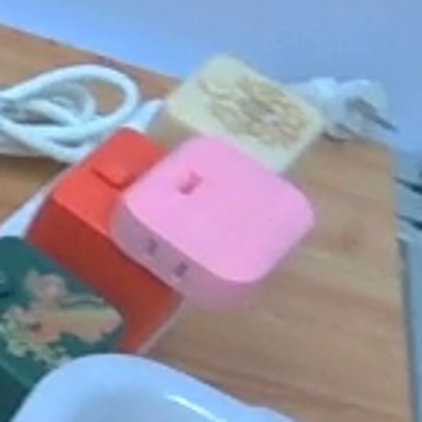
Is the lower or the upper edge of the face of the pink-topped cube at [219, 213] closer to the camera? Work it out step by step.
Normal (right, down, forward): (0.39, -0.69, -0.61)
Result: The lower edge.
